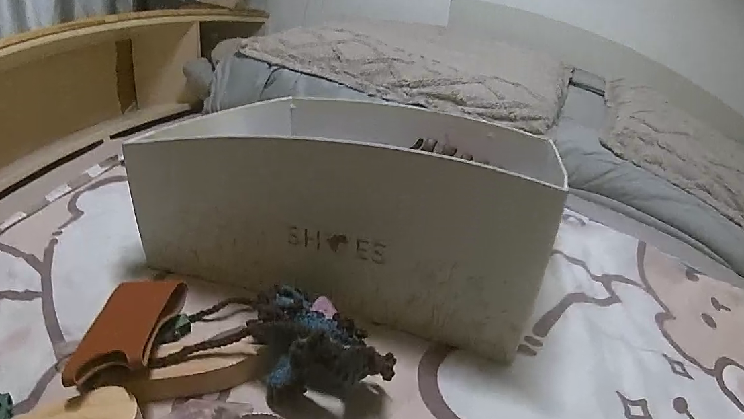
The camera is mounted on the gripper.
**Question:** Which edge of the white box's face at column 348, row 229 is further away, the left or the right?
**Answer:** The left edge.

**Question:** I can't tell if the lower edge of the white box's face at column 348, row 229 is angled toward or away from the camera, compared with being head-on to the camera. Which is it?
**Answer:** Away from the camera.

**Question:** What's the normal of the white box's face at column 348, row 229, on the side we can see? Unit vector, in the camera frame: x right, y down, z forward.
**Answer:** x=-0.34, y=0.30, z=-0.89

